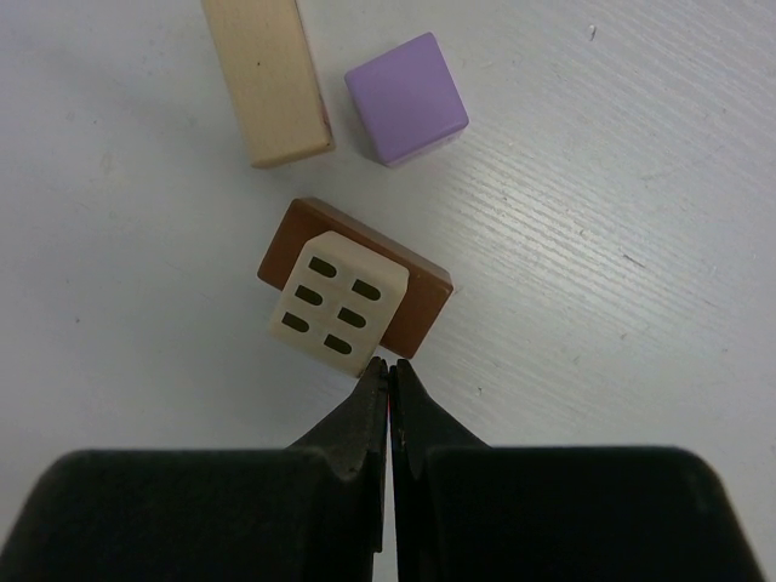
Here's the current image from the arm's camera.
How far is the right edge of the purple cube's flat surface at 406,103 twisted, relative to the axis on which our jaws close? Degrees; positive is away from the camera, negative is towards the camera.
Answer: -2
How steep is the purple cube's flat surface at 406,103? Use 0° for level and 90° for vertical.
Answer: 1°
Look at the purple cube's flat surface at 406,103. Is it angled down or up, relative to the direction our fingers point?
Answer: Up
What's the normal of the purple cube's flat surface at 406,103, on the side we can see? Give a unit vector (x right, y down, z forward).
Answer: x=-0.05, y=0.20, z=-0.98
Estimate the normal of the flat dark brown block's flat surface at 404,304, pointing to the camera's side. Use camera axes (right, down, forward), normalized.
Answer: x=-0.07, y=0.19, z=-0.98
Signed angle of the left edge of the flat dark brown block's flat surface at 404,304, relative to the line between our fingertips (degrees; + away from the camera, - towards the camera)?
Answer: 4
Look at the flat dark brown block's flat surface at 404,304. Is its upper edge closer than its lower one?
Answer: Yes
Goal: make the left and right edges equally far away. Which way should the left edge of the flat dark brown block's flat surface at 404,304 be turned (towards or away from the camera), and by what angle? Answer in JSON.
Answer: {"turn": "towards", "degrees": 2}
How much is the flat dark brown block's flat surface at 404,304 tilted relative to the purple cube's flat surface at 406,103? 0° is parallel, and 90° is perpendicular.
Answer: 2°
